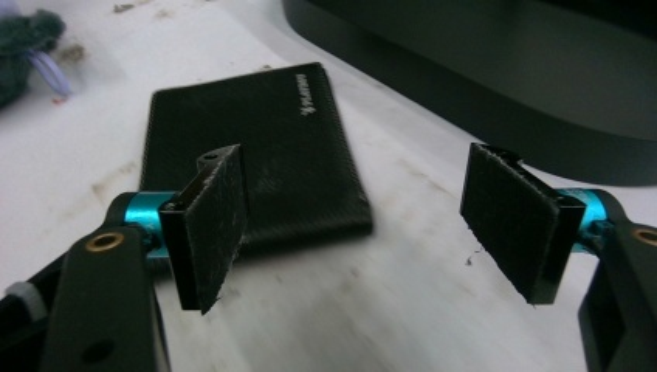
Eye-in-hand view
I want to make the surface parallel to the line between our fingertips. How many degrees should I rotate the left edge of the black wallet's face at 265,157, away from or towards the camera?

Turn it towards the camera by 7°

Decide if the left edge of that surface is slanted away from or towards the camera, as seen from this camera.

Away

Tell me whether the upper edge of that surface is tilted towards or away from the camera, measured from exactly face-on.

Away

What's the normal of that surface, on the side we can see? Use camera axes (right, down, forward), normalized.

[-0.12, -0.56, -0.82]

